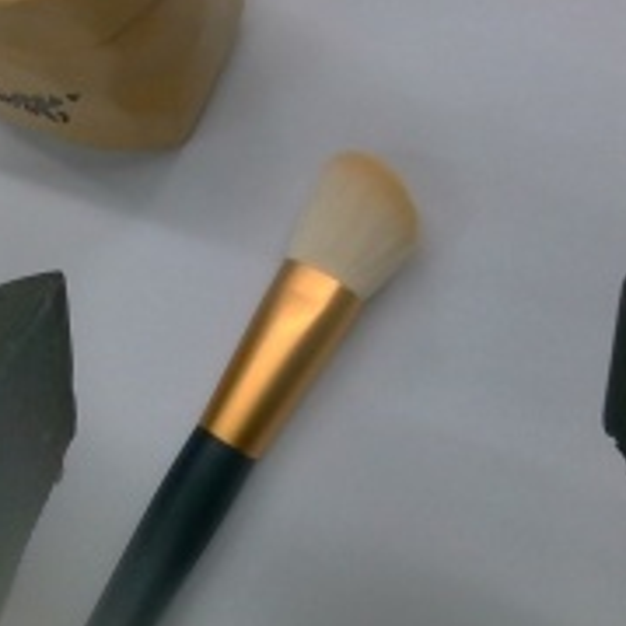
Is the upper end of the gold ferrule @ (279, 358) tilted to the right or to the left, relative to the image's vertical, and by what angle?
32° right

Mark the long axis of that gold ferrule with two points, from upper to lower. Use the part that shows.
(331, 277) and (226, 441)

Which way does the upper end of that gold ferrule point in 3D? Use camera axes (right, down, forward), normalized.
[0.53, -0.84, 0.11]

